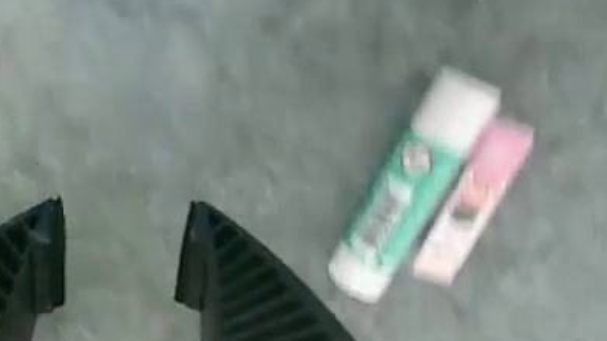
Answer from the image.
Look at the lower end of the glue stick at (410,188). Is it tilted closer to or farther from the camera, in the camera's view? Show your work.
Ends: lower (348,293); upper (475,80)
Axis, upper to lower (right, down, forward): x=-0.47, y=0.86, z=0.19
Result: Farther from the camera.
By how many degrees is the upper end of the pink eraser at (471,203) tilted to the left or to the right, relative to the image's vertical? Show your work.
Ends: upper (517,121); lower (427,282)
Result: To the right by 29 degrees.
